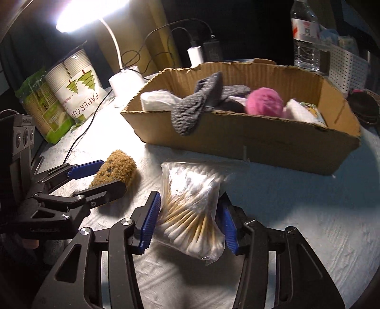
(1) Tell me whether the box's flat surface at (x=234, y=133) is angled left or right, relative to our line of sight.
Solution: left
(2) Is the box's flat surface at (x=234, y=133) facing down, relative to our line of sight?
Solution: yes
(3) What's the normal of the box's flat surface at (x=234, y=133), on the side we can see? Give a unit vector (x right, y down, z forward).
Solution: [-0.34, 0.85, -0.39]
